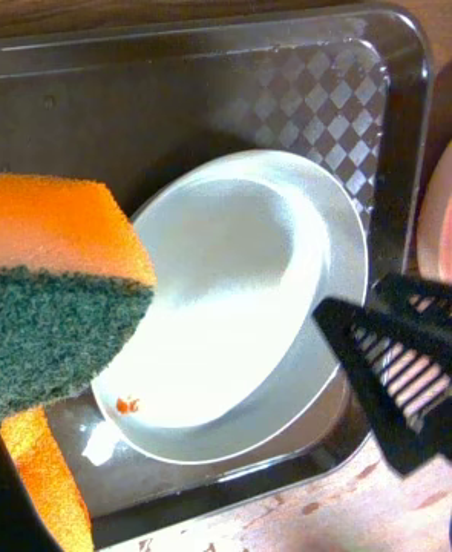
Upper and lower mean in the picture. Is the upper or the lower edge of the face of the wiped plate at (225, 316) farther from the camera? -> Lower
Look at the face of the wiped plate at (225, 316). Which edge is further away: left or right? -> Right
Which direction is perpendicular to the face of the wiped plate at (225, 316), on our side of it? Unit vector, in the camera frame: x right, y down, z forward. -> x=0.65, y=0.27, z=-0.72
